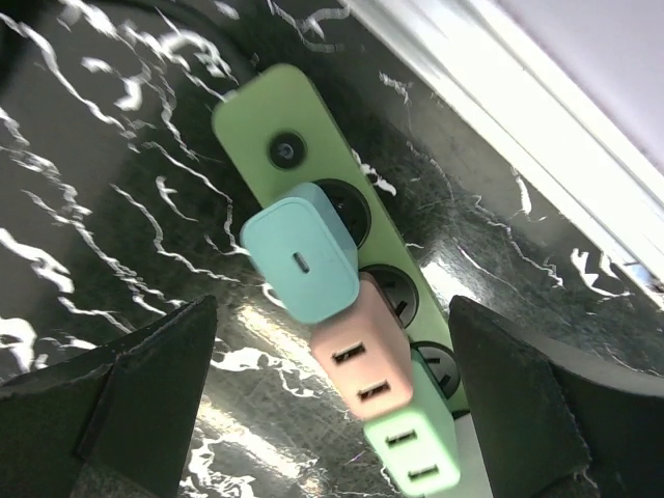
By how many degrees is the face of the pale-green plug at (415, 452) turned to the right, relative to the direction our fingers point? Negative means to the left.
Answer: -4
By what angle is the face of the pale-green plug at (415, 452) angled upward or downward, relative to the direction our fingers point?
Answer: Upward by 34 degrees.
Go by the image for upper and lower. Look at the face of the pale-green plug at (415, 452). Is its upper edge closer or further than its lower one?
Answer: Closer.
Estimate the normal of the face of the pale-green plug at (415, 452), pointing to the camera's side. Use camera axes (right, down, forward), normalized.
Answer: (-0.07, 0.26, -0.96)
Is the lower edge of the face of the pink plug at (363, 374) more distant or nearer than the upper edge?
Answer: More distant.
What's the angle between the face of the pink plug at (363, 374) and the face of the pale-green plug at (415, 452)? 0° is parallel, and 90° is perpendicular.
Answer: 2 degrees.
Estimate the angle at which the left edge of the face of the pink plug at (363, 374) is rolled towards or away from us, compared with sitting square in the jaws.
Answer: Away from us by 3 degrees.
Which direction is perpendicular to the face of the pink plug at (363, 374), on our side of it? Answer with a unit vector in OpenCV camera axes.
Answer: (-0.06, 0.30, -0.95)
